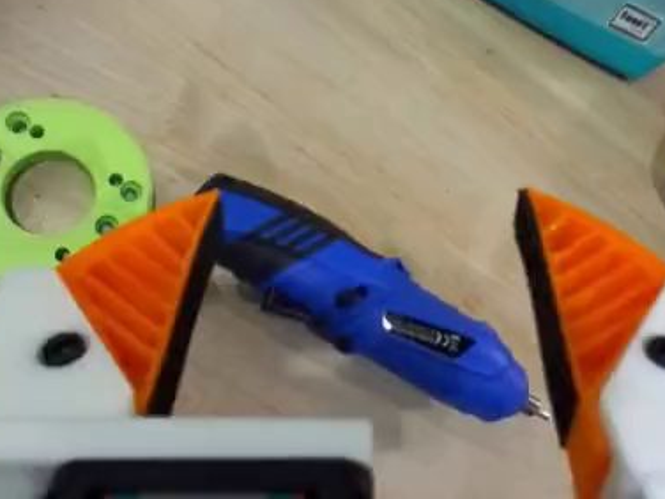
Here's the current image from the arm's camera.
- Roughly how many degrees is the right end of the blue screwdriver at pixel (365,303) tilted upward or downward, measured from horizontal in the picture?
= Down by 33 deg
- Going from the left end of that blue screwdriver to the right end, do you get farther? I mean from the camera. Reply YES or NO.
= YES
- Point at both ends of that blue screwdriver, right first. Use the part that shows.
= (548,420) and (196,194)
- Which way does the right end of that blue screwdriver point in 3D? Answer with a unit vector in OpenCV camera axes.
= (0.83, 0.54, 0.14)
